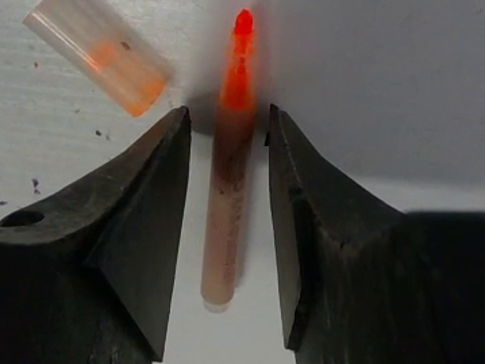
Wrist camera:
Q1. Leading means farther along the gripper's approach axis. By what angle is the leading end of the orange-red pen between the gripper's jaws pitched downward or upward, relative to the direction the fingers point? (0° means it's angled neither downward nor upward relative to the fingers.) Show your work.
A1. Ends: upper 246,10; lower 215,310
Axis, lower to upper (right, down, forward): (0.09, -0.77, -0.63)
Fingers: (0.01, -0.89, 0.45)
Result: upward by 66°

